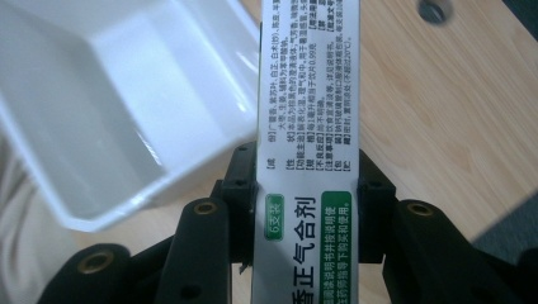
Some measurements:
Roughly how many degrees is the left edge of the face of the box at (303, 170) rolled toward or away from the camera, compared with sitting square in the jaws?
0 degrees.
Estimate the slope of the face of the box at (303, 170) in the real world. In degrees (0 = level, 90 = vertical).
4 degrees.
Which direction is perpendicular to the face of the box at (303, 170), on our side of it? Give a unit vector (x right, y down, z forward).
[0.00, -0.10, -0.99]
